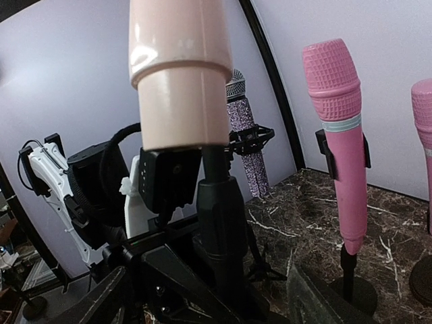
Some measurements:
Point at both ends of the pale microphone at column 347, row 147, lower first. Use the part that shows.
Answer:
column 354, row 254 and column 322, row 42
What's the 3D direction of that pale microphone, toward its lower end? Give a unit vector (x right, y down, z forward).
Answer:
(0.39, 0.83, 0.40)
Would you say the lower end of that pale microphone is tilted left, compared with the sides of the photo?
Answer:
No.
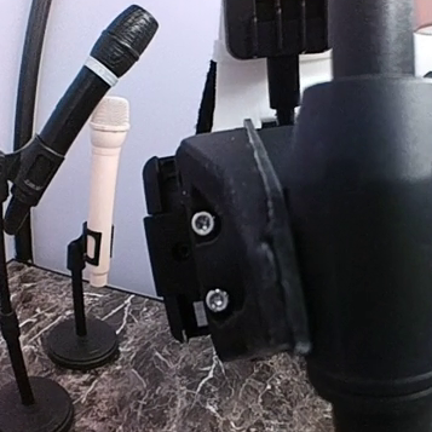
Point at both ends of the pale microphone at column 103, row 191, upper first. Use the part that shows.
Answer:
column 116, row 96 and column 98, row 286
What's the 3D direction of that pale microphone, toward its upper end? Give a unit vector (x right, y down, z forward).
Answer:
(0.17, -0.93, -0.33)
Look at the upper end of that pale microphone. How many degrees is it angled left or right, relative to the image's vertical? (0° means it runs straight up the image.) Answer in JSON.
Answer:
{"direction": "right", "degrees": 6}
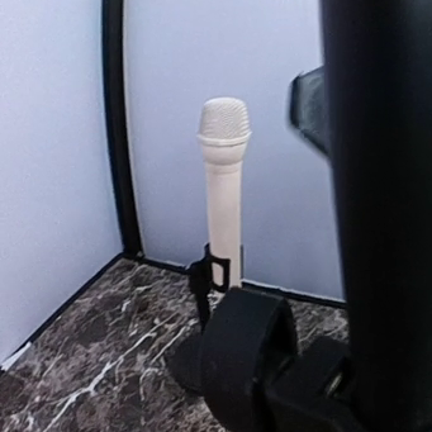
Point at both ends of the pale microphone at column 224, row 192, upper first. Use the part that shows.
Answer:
column 224, row 98 and column 228, row 287
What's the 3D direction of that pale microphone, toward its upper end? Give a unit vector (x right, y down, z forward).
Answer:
(-0.04, -0.85, -0.52)
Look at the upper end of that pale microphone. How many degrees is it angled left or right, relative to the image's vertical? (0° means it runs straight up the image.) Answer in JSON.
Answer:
{"direction": "left", "degrees": 1}
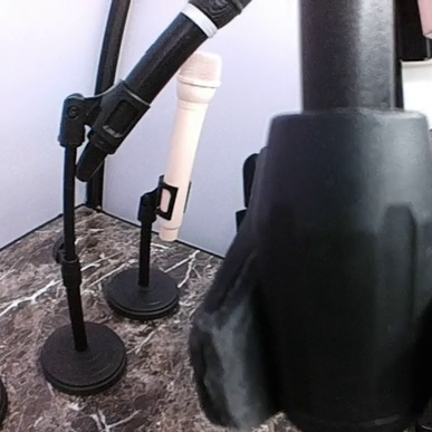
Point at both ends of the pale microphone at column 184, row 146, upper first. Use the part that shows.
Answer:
column 206, row 52 and column 169, row 241
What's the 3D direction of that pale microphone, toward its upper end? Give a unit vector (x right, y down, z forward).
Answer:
(0.17, -0.88, -0.45)
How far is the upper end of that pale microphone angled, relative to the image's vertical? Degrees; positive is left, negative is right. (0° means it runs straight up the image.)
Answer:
-11
